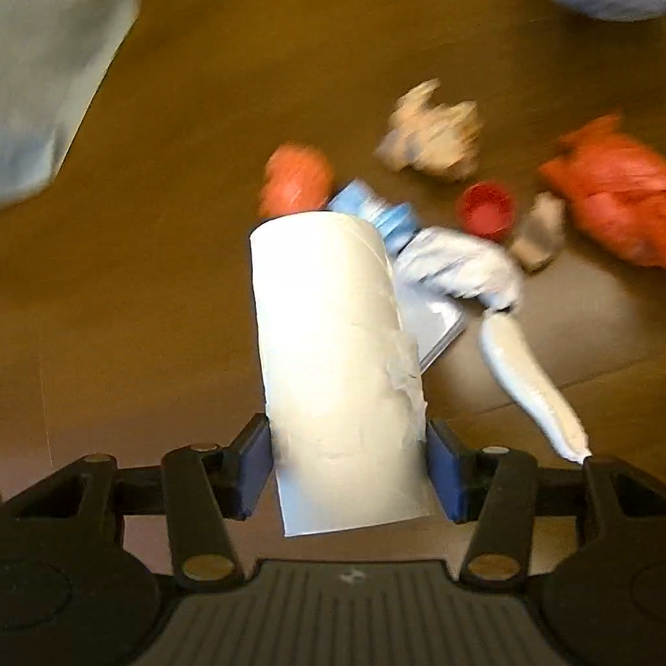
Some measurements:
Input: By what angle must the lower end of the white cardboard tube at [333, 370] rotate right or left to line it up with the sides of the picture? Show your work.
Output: Ends: lower [356, 528]; upper [313, 211]
Result: Turn it 8° left
